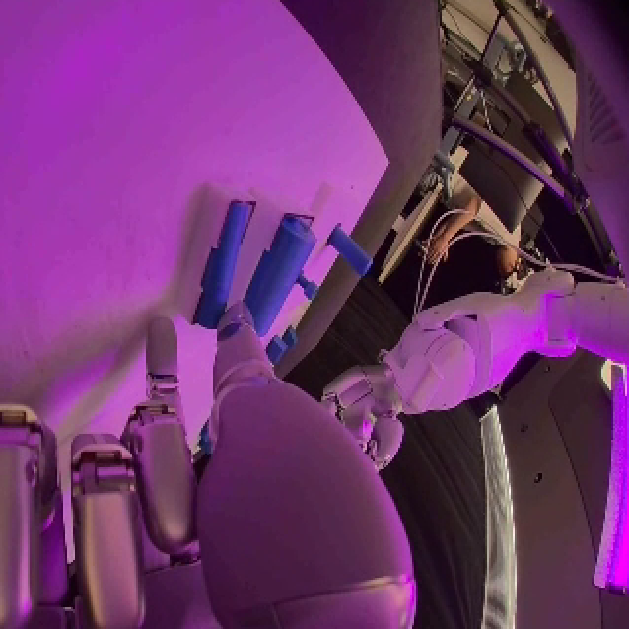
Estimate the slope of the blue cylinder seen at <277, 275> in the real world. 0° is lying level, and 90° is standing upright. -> 4°
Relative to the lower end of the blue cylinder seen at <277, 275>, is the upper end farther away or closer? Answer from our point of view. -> closer
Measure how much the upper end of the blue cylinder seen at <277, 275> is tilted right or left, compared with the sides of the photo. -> 28° right
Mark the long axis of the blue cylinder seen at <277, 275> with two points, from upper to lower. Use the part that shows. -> <305, 222> and <249, 327>
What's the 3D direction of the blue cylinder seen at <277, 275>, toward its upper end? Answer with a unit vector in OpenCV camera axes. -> (0.59, -0.71, -0.38)
